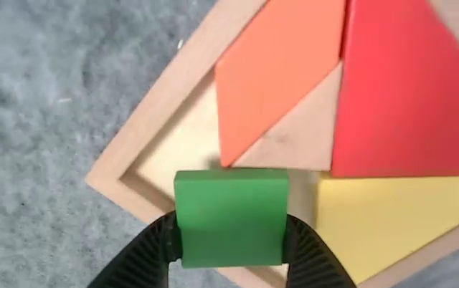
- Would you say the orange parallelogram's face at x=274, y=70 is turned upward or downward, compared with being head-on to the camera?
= Downward.
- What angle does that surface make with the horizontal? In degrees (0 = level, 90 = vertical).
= 1°.
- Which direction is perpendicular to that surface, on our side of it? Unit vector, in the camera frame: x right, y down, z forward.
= x=-0.08, y=0.41, z=-0.91
